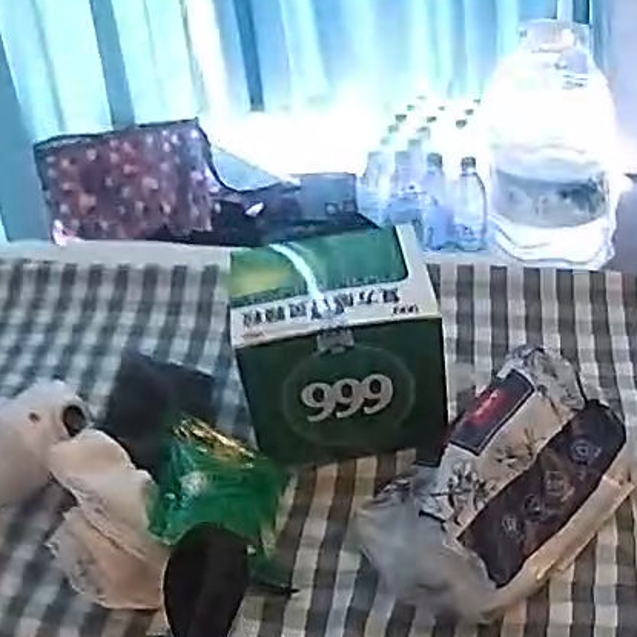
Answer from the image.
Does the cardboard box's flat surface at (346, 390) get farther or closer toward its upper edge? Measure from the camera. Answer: closer
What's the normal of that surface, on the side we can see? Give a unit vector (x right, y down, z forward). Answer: (0.08, 0.56, -0.82)
